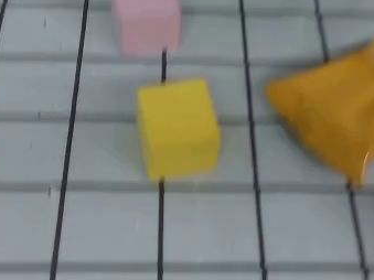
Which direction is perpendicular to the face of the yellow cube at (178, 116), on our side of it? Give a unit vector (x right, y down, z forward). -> [0.03, -0.50, -0.87]
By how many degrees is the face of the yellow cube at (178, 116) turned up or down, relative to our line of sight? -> up by 32°
